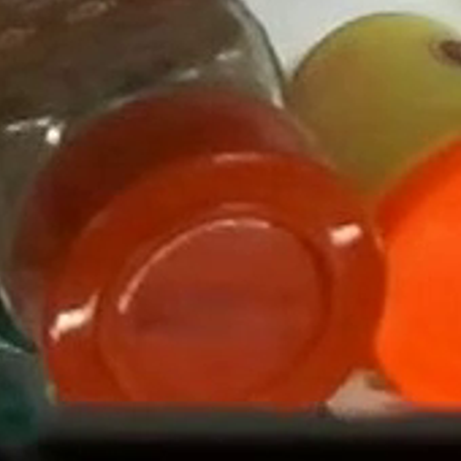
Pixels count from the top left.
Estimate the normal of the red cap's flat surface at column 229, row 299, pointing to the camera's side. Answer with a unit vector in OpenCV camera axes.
(0.33, 0.50, -0.80)
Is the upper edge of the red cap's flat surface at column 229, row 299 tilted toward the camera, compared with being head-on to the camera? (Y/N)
Y
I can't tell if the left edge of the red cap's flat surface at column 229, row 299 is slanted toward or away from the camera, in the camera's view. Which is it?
toward the camera
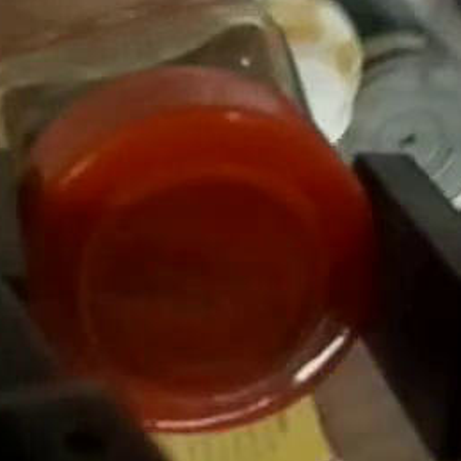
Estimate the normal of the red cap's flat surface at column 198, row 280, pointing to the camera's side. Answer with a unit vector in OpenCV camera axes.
(0.21, 0.39, -0.90)
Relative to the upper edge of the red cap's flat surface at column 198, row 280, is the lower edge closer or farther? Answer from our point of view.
farther
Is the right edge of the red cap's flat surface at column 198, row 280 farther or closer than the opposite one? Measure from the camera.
farther
